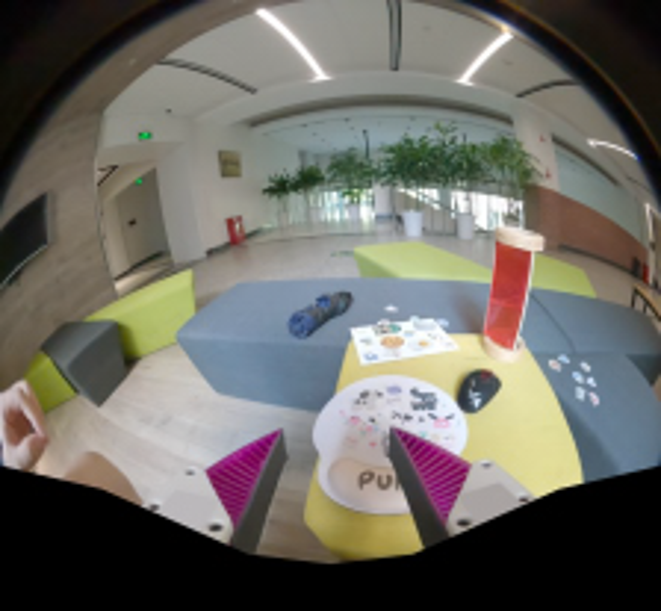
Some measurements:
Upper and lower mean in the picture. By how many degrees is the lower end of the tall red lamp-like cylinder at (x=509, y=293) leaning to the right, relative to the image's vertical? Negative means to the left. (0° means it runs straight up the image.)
-9
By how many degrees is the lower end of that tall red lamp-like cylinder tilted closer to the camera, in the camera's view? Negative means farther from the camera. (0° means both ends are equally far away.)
-24
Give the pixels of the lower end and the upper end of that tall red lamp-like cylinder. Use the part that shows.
(x=496, y=358) and (x=515, y=228)
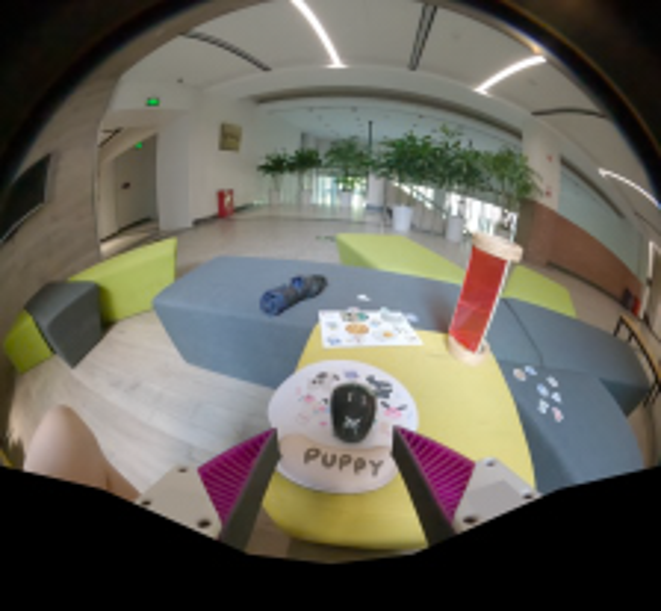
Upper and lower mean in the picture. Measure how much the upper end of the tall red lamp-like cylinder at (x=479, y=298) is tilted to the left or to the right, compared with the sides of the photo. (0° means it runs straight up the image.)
To the right by 16°
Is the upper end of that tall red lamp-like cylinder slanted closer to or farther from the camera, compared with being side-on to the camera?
Closer to the camera
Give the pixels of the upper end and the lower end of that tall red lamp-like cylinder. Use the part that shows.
(x=494, y=236) and (x=459, y=359)
